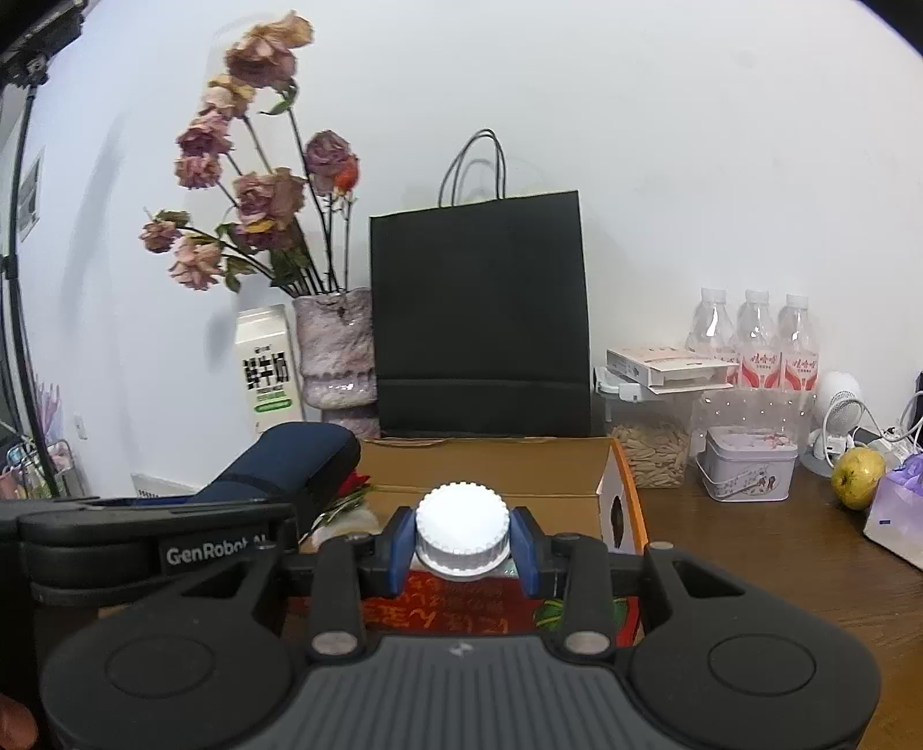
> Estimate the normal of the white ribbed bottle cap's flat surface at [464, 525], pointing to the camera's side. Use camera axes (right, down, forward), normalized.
[-0.05, -0.88, -0.47]
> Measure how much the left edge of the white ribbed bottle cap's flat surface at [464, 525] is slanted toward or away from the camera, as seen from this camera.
3° away from the camera
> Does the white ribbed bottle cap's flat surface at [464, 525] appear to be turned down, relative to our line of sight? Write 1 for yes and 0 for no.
0
